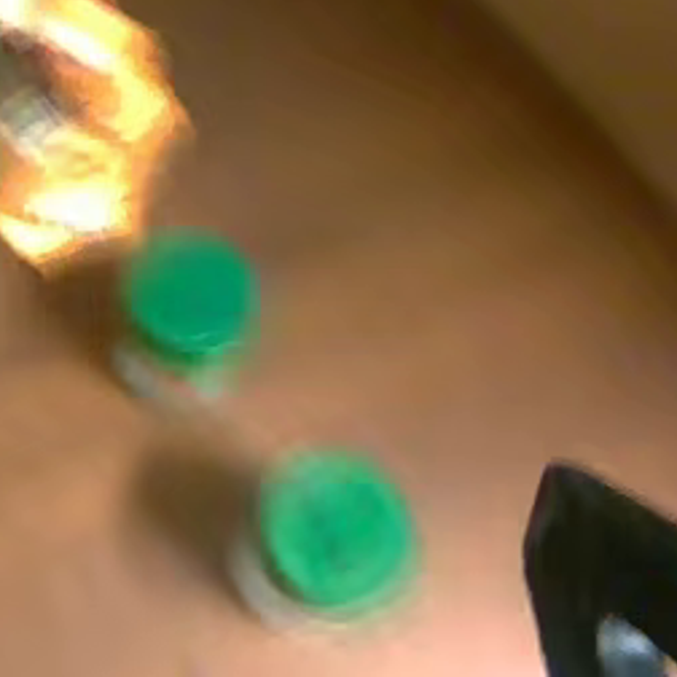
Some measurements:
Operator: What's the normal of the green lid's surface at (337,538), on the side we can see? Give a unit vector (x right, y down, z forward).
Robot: (0.29, -0.45, -0.85)
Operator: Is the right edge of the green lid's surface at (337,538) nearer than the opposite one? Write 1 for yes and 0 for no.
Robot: 0
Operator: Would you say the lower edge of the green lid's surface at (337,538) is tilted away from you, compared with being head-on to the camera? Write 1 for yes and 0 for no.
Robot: 0
